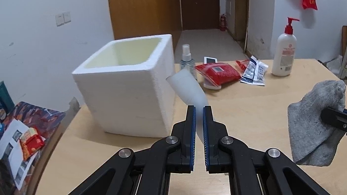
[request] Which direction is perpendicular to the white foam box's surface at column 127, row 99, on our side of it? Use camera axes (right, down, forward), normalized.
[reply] x=-0.12, y=0.63, z=-0.76
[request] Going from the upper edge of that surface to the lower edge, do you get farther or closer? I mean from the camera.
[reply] Farther
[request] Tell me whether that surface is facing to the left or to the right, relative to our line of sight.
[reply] To the left
